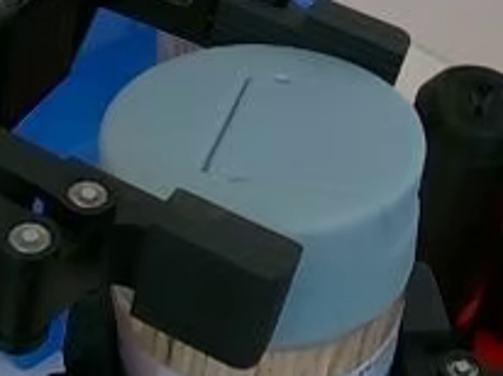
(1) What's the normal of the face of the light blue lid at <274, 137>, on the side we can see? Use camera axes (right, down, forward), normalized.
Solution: (0.04, -0.76, -0.65)
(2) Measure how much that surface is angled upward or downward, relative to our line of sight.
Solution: Up by 52°
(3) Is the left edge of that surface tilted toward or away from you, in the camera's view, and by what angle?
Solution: Toward by 4°
